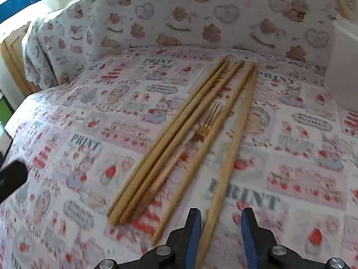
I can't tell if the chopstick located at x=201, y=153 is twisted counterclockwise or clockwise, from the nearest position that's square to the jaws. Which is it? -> CW.
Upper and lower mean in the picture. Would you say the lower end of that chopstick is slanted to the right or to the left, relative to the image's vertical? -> Left.
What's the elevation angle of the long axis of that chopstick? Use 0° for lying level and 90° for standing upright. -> 0°.
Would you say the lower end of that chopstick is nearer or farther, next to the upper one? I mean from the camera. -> Nearer.
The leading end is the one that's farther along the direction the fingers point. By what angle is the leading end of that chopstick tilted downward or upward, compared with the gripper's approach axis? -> 44° up.
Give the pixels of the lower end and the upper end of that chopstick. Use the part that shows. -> x=153, y=245 and x=254, y=63
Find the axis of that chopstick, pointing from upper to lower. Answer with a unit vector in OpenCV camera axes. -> [-0.49, 0.71, -0.51]
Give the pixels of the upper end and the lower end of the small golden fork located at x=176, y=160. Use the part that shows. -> x=222, y=105 and x=133, y=216
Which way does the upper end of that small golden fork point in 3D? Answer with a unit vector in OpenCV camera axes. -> [0.60, -0.67, 0.44]
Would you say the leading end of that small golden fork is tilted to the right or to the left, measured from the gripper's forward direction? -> Right.
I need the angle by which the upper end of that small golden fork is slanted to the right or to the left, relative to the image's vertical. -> 39° right.
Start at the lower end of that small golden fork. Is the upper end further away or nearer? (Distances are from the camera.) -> Further away.
